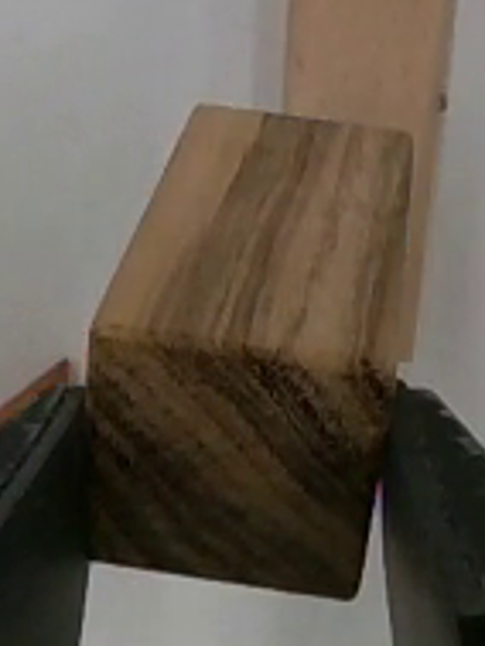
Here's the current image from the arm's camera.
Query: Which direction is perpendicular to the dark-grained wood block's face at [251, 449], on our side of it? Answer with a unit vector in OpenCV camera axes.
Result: x=-0.15, y=0.50, z=-0.85
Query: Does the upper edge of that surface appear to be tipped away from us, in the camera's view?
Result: nope
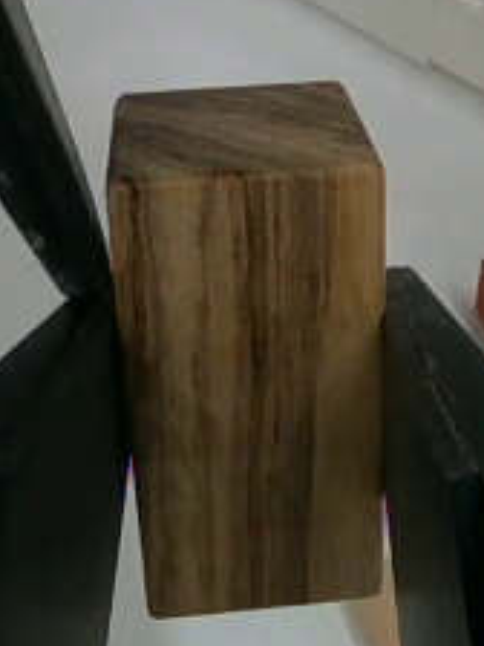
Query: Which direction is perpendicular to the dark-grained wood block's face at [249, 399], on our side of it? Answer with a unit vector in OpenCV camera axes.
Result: x=0.07, y=0.49, z=-0.87
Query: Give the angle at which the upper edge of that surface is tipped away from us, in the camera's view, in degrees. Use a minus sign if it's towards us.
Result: -33
